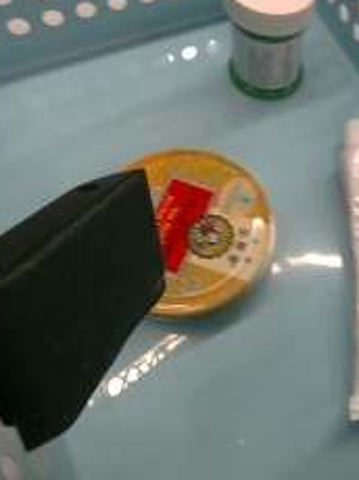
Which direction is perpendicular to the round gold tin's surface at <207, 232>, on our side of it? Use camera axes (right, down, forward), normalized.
[-0.19, -0.33, -0.93]
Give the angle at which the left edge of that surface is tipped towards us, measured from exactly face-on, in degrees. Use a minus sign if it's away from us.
-8
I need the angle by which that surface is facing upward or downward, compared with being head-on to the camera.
up by 20°
